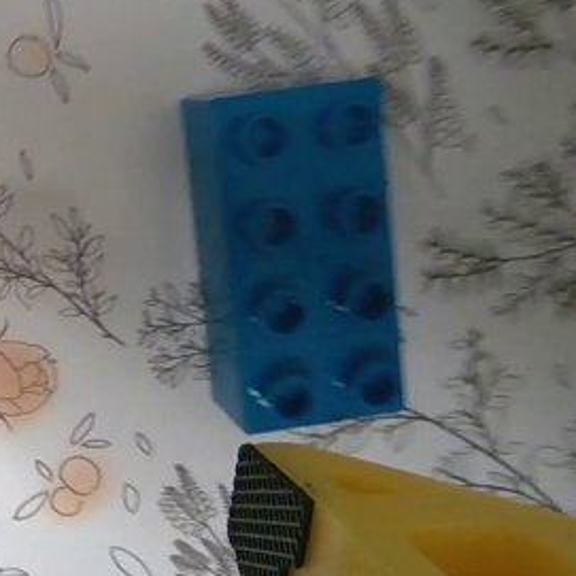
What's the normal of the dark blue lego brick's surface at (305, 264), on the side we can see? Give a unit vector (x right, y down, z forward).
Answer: x=0.37, y=0.21, z=-0.91
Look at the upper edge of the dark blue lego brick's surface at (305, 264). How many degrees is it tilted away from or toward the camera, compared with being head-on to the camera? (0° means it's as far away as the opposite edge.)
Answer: 11 degrees toward
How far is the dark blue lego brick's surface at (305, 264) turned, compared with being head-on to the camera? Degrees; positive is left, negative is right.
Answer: -23
